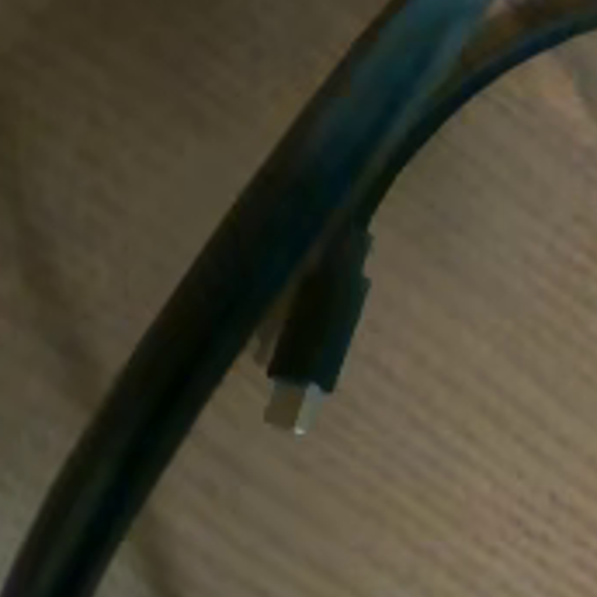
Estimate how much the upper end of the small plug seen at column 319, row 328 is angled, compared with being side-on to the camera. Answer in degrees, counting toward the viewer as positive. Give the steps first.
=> Ends: upper column 355, row 227; lower column 283, row 428
Axis, lower to upper (right, down, forward): [0.33, -0.94, 0.05]
Result: -2
